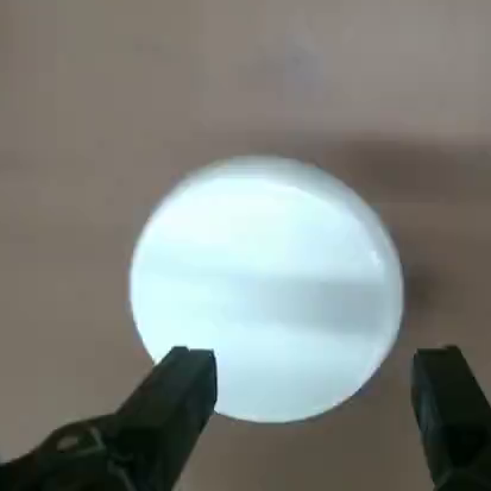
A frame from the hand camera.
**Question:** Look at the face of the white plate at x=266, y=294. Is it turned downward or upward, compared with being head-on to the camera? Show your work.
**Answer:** Normal (right, down, forward): x=-0.30, y=0.31, z=-0.90
Result: down

